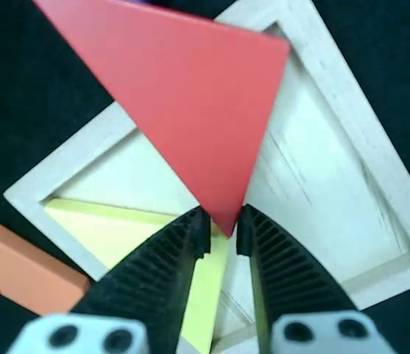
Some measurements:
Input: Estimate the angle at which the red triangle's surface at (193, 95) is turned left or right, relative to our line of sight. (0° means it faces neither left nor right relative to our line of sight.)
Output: left by 5°
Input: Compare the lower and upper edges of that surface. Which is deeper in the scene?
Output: the lower edge
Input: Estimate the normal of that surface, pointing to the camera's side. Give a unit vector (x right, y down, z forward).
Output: (-0.06, 0.46, -0.89)
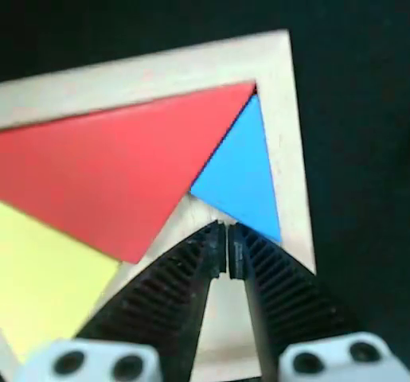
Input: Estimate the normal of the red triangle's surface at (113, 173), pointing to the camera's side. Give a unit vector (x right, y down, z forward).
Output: (0.01, 0.38, -0.92)
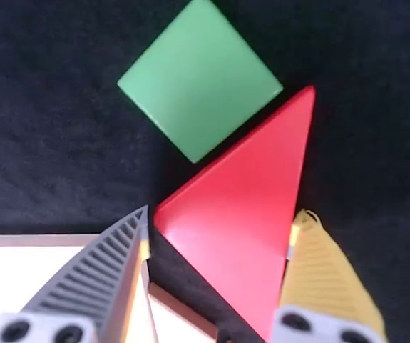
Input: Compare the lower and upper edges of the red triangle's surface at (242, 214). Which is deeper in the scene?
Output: the lower edge
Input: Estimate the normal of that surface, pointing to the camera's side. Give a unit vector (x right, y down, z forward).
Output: (-0.02, 0.39, -0.92)
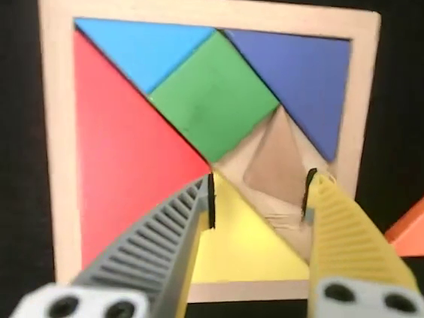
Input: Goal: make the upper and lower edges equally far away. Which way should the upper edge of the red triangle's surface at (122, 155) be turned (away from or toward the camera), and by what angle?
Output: turn it away from the camera by 15°
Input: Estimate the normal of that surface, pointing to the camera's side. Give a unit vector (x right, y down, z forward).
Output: (0.06, 0.26, -0.96)
